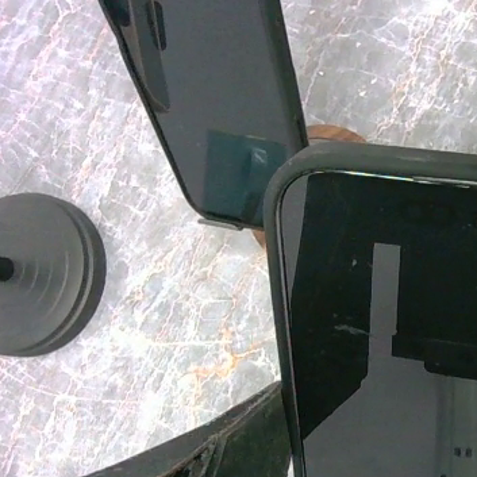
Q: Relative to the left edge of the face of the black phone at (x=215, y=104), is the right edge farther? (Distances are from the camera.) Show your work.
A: Normal (right, down, forward): [-0.50, 0.62, -0.60]
Result: No.
